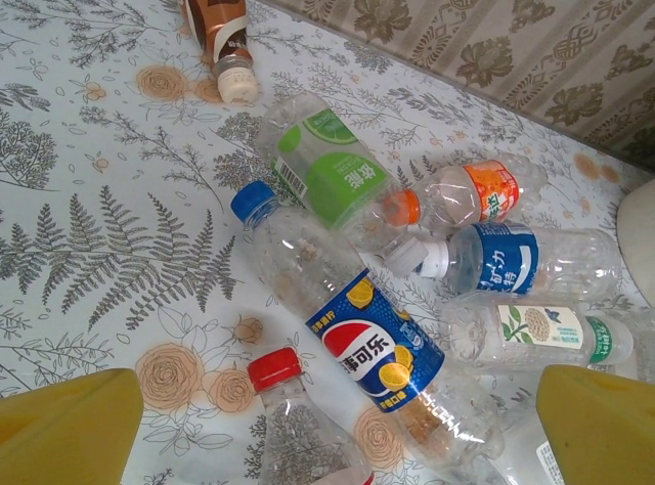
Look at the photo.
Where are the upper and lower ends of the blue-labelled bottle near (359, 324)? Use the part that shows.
(241, 189) and (501, 484)
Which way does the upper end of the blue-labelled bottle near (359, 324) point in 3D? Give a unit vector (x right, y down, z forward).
(-0.66, -0.74, 0.13)
